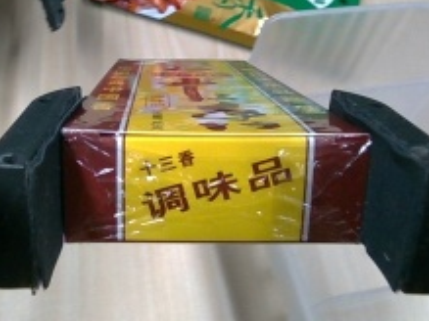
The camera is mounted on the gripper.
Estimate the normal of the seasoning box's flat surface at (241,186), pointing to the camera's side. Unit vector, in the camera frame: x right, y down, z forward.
x=0.16, y=0.36, z=-0.92
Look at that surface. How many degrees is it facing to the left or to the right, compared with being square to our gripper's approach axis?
2 degrees right
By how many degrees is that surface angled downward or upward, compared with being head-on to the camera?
25 degrees down
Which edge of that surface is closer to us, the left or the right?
left
